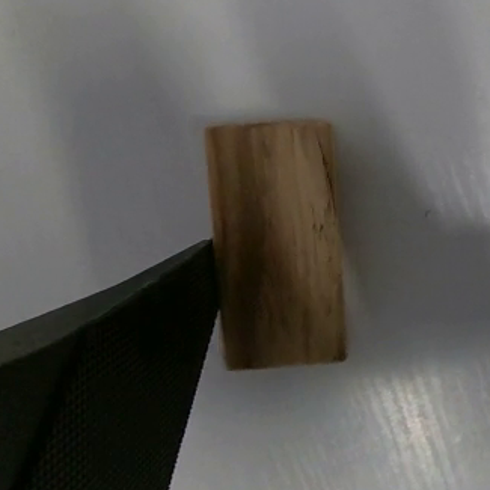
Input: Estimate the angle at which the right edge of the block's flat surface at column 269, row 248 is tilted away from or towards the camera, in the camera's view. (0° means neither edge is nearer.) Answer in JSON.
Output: {"direction": "towards", "degrees": 5}
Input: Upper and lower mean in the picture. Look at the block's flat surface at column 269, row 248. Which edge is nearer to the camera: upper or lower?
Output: the upper edge
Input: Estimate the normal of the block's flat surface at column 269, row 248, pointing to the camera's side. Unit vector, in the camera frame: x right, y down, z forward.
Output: [-0.12, 0.20, -0.97]
